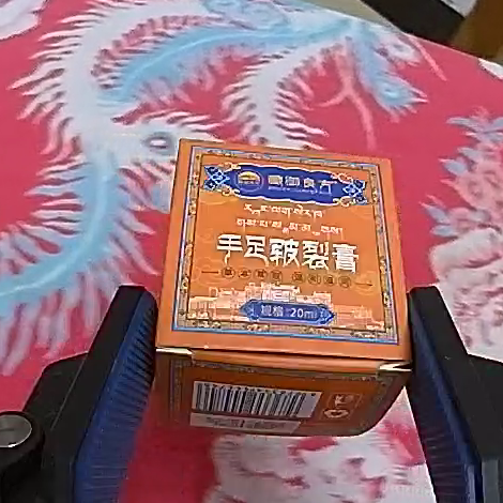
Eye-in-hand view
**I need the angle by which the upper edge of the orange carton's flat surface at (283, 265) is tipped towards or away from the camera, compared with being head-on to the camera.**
Away by 30°

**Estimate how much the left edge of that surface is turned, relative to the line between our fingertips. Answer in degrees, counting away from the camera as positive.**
-7

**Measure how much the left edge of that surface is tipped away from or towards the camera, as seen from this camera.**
Towards by 9°

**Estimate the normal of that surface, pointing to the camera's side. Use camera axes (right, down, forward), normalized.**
[0.10, -0.52, -0.85]

